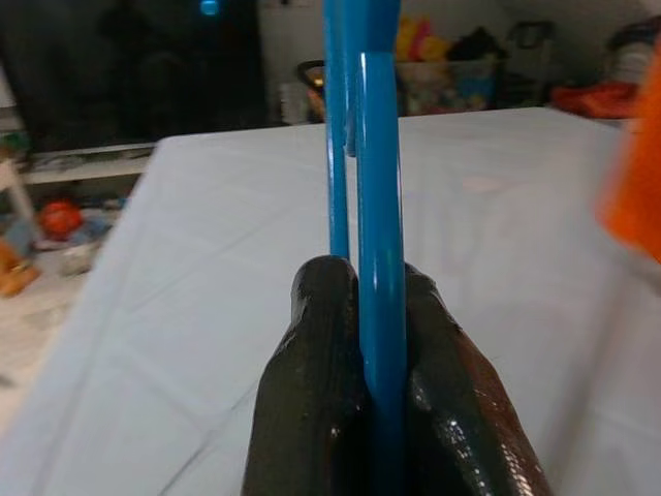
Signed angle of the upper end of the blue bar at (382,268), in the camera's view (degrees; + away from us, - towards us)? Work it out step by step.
Ends: upper (374,53); lower (391,494)
Axis, lower to upper (right, down, forward): x=-0.02, y=-0.99, z=0.15
Result: 7
